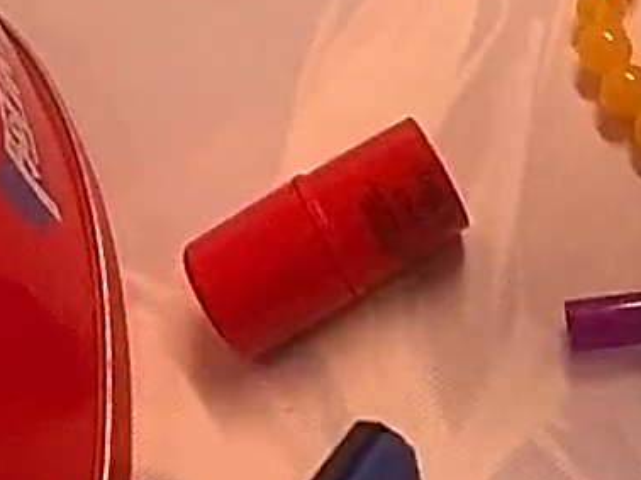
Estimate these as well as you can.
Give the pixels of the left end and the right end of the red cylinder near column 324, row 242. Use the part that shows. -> column 204, row 315 and column 446, row 170
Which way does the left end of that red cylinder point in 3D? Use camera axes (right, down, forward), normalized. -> [-0.87, 0.50, 0.05]
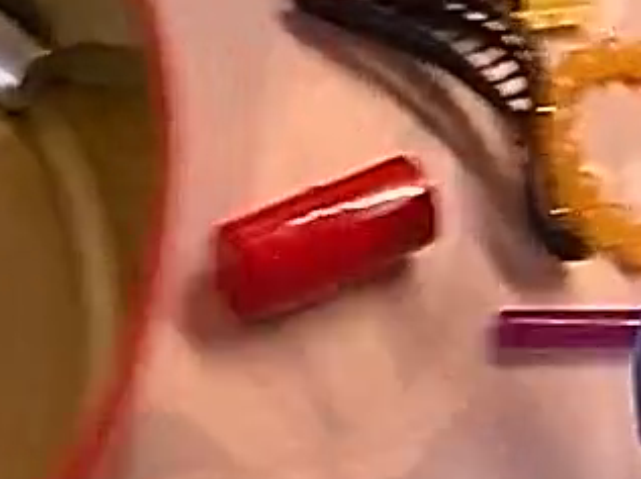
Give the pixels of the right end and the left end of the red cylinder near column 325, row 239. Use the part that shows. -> column 434, row 191 and column 215, row 284
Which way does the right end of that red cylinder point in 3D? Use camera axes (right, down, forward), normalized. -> [0.85, -0.36, 0.39]
